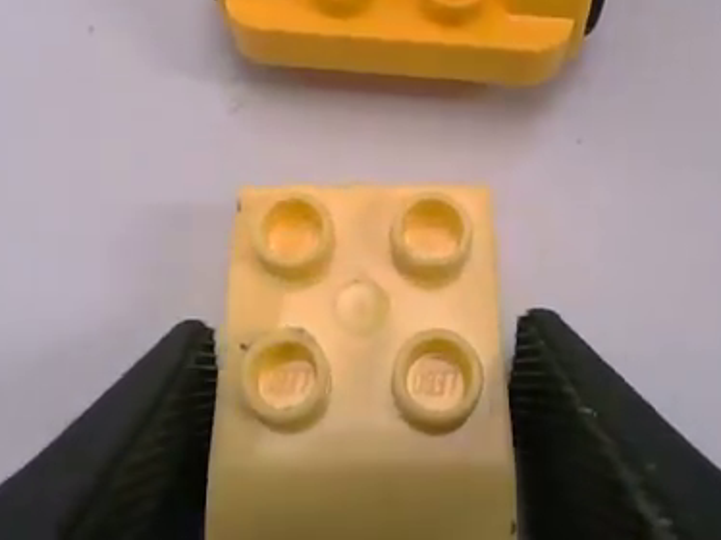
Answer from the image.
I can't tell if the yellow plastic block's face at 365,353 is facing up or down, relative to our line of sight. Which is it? up
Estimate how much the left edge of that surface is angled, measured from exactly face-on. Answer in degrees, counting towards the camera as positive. -1
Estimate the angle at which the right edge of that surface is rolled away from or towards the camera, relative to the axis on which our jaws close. towards the camera by 1 deg
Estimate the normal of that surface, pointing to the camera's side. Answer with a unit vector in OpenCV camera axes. (-0.03, -0.28, -0.96)
